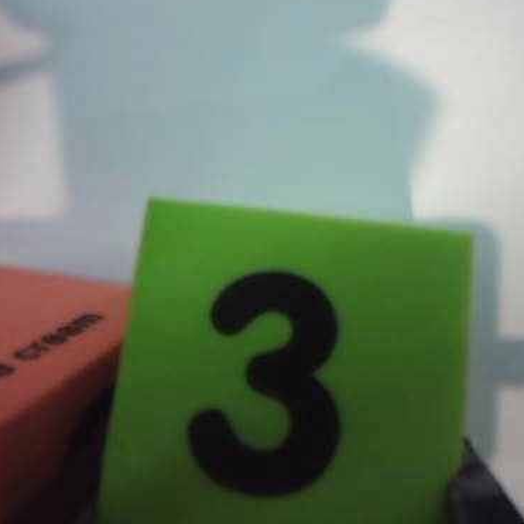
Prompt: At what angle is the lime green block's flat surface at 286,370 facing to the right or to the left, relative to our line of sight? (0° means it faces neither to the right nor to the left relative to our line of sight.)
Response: To the left by 3 degrees

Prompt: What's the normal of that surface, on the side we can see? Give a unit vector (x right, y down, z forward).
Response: [-0.09, -0.14, -0.99]

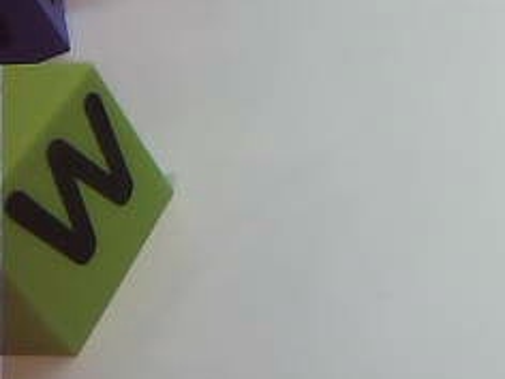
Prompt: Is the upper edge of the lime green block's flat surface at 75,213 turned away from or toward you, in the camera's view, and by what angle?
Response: Toward me by 3 degrees

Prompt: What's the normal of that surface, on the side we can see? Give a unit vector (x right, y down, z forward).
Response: [0.86, 0.02, -0.51]

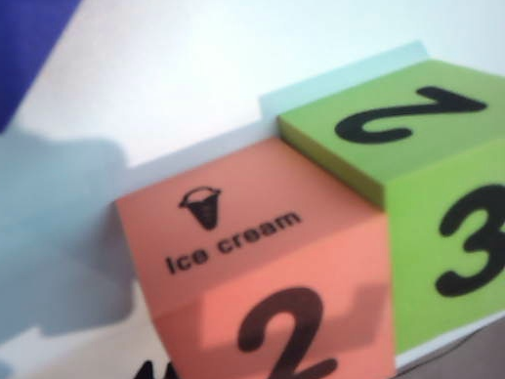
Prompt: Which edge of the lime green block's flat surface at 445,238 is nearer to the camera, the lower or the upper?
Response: The upper edge

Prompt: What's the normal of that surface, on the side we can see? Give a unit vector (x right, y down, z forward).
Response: [0.35, 0.42, -0.84]

